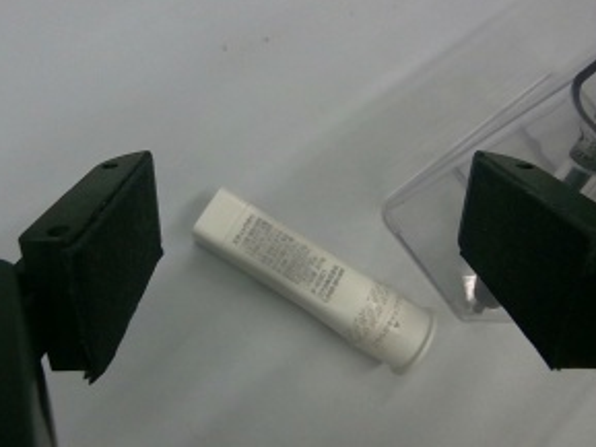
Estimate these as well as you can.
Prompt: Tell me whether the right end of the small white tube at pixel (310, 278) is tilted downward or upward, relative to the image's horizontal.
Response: Down

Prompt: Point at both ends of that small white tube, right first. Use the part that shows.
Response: (424, 353) and (206, 208)

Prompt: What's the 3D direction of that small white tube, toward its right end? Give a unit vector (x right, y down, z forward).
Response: (0.83, 0.55, 0.02)

